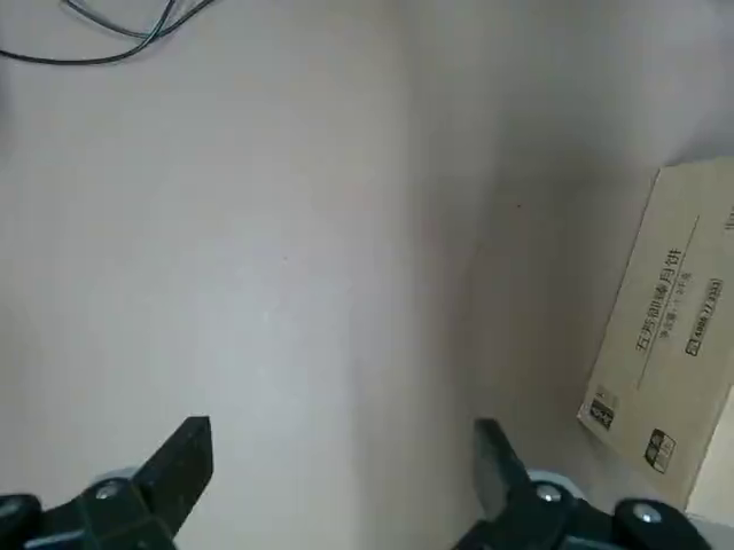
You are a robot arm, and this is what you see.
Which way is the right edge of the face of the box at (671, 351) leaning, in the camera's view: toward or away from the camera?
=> Toward
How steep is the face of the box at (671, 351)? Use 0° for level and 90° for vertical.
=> 87°
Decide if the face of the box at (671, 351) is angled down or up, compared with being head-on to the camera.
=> Up
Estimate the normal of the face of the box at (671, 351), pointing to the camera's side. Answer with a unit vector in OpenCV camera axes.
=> x=-0.97, y=-0.25, z=0.01
